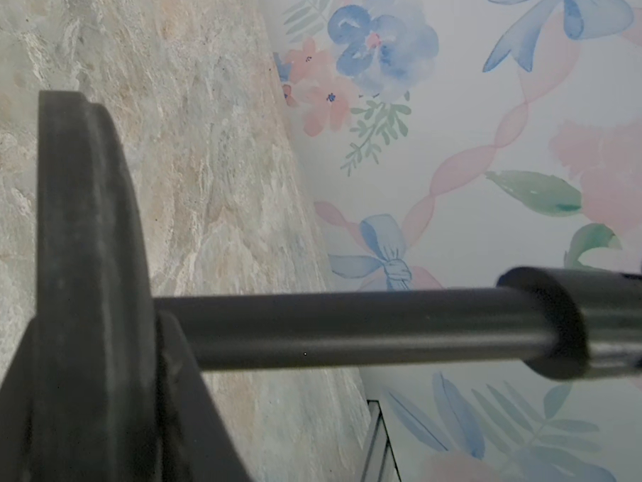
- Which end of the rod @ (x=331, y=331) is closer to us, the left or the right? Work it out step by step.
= Ends: right (x=552, y=320); left (x=157, y=340)
Axis, left to right (right, down, forward): x=0.88, y=-0.09, z=0.47
Result: the left end
